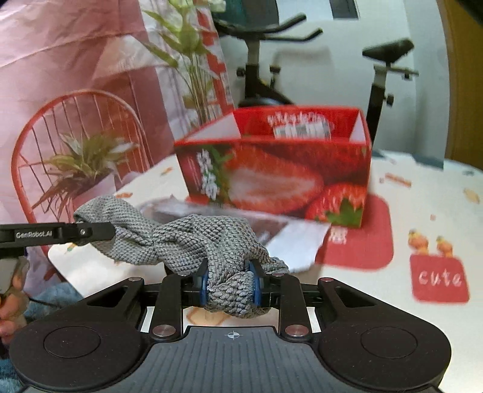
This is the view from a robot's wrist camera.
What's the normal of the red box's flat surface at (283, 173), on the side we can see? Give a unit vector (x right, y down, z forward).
x=-0.43, y=0.54, z=-0.73
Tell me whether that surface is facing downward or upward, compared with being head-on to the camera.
Down
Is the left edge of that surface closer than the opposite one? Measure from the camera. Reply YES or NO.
NO
